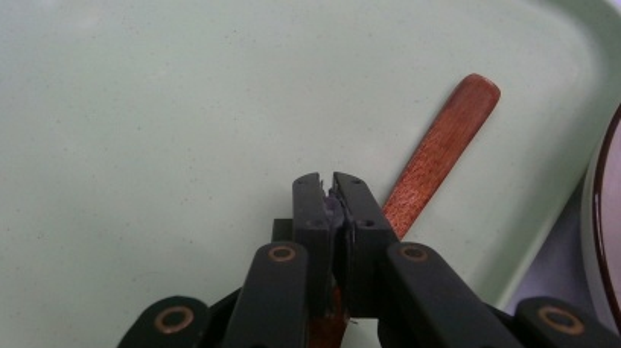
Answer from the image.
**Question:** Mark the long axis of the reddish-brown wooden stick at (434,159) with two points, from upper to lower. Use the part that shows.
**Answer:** (487,79) and (387,230)

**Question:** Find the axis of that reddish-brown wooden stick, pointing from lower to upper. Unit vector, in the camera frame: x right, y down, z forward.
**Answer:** x=0.59, y=-0.76, z=0.29

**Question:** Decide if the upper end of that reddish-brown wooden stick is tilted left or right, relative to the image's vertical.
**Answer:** Right

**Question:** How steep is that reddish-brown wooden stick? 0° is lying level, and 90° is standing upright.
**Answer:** 1°

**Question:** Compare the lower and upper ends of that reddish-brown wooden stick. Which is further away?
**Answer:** The upper end

